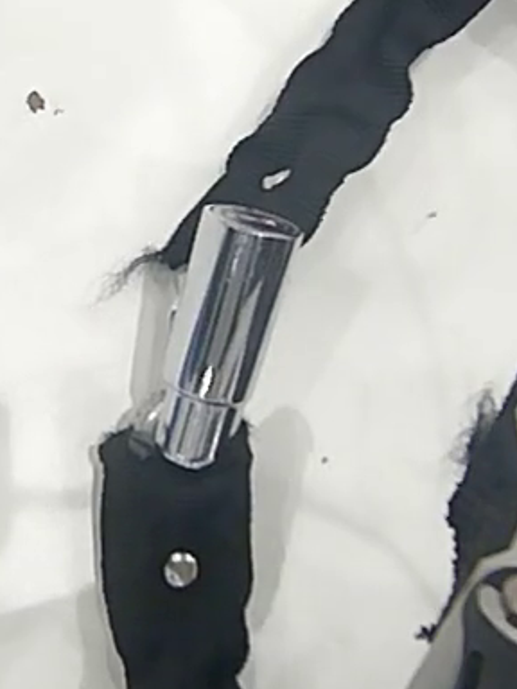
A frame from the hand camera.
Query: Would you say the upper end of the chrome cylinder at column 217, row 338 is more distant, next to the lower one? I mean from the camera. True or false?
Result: false
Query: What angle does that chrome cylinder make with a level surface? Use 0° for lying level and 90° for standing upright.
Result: 26°
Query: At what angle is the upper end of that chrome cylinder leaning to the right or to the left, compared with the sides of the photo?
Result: 16° right
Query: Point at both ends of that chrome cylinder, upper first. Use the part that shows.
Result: column 254, row 209 and column 179, row 465
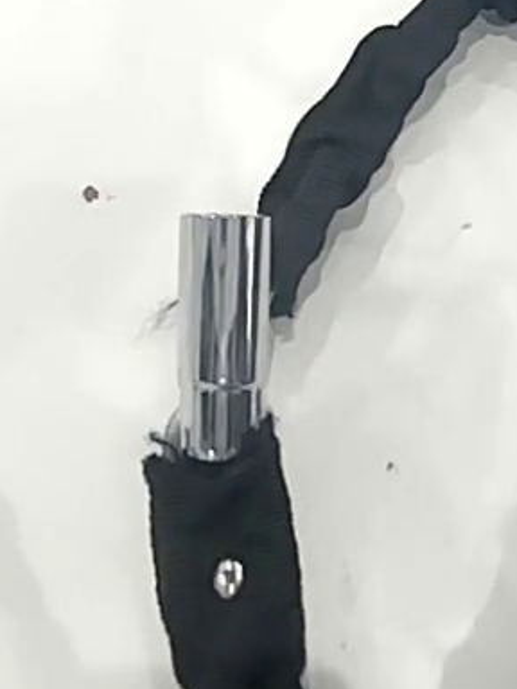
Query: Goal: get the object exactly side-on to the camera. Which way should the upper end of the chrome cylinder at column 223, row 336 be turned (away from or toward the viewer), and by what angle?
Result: turn it 4° away from the viewer
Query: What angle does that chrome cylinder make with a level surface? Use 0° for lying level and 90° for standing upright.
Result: 27°
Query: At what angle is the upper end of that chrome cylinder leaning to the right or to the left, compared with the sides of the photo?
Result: 2° right
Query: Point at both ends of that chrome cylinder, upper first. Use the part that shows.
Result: column 226, row 214 and column 219, row 460
